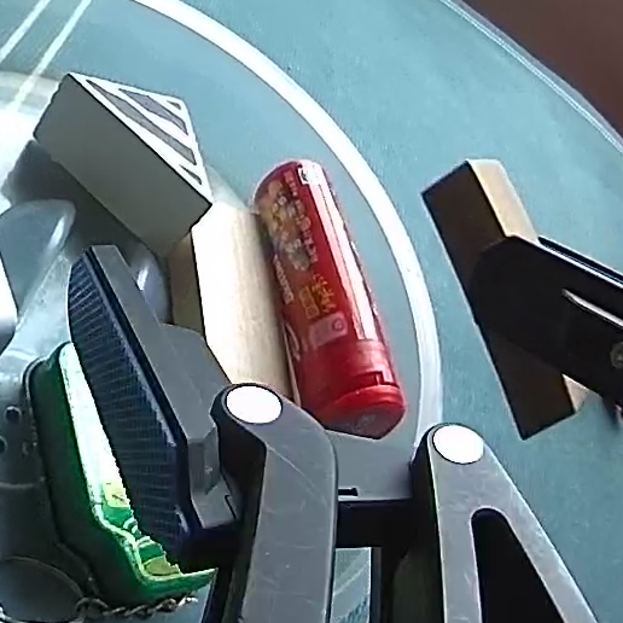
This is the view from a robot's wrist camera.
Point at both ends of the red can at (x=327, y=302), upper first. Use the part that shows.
(x=287, y=161) and (x=357, y=445)
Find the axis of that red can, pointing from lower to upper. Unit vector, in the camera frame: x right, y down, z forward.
[-0.24, -0.85, 0.47]
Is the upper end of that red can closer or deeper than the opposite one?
deeper
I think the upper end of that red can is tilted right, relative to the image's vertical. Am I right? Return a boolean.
false
